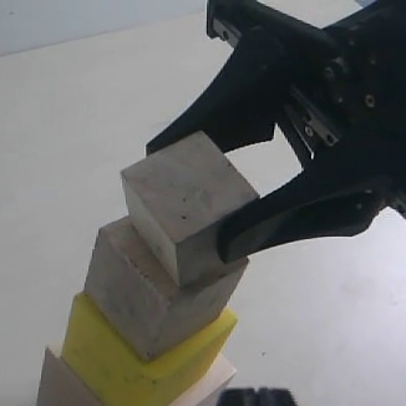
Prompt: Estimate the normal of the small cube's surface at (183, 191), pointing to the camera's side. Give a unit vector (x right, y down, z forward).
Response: (-0.05, -0.52, -0.85)

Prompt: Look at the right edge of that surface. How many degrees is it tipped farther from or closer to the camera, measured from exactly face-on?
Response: 5° closer.

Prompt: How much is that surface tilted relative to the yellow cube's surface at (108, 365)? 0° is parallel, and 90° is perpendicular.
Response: 65°.

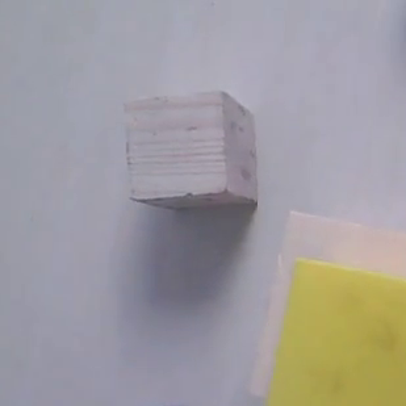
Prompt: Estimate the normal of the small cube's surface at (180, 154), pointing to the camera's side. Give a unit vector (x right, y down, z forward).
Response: (-0.39, -0.13, -0.91)

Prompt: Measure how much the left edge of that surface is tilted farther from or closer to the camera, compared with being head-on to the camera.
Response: 25° farther.

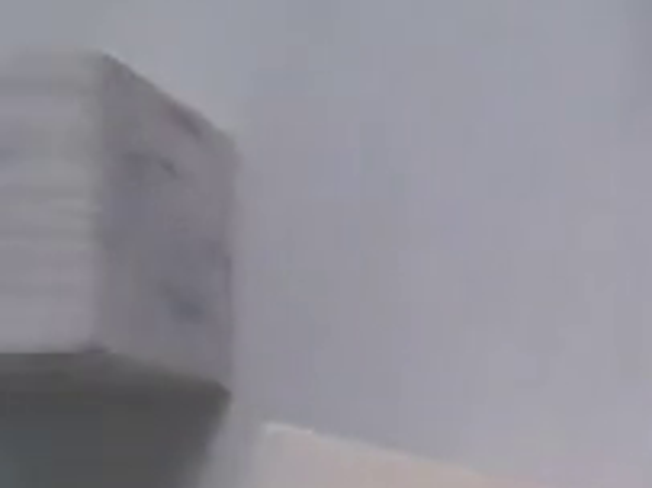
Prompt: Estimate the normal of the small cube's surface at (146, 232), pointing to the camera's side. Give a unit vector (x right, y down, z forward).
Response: (0.94, -0.04, -0.34)

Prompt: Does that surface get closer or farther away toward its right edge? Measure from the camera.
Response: Farther away.

